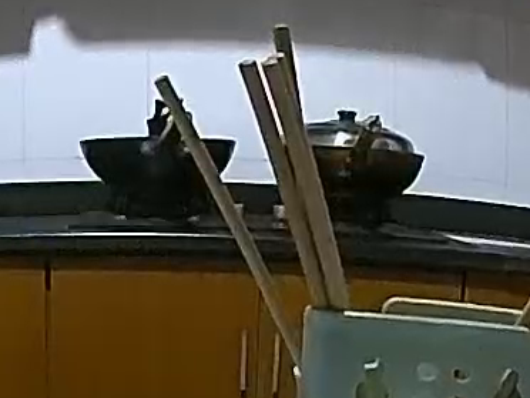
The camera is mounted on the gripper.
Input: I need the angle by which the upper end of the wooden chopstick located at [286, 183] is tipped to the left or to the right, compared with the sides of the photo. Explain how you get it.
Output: Ends: upper [247, 59]; lower [321, 309]
Result: 16 degrees left
